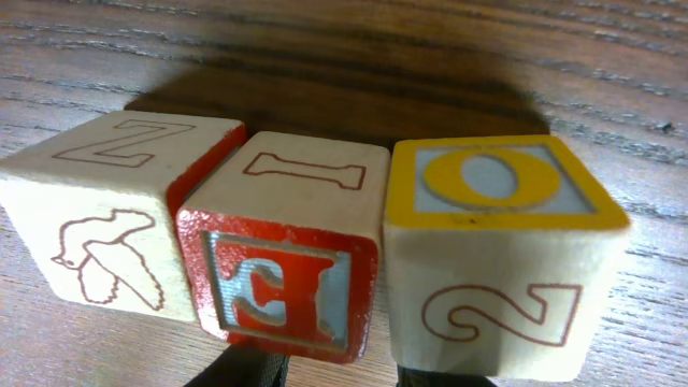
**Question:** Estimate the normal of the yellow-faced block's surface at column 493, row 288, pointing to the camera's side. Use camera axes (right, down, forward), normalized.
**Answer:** (-0.13, 0.47, -0.87)

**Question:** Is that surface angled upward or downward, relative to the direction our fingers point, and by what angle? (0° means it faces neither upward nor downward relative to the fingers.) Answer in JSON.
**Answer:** {"direction": "down", "degrees": 4}

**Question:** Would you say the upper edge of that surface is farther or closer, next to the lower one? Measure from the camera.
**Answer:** closer

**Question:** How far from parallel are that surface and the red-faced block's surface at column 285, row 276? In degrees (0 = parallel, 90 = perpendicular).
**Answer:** 2°

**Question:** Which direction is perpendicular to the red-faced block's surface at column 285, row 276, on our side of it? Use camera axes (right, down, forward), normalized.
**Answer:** (-0.16, 0.46, -0.87)

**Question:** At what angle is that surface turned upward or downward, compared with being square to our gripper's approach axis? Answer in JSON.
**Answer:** {"direction": "down", "degrees": 3}

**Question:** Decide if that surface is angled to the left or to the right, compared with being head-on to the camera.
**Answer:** left

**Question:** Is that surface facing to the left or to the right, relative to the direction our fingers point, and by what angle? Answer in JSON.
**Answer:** {"direction": "left", "degrees": 9}

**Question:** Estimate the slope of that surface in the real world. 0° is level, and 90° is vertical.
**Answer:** 3°

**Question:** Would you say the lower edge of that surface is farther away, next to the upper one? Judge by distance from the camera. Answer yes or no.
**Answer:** yes

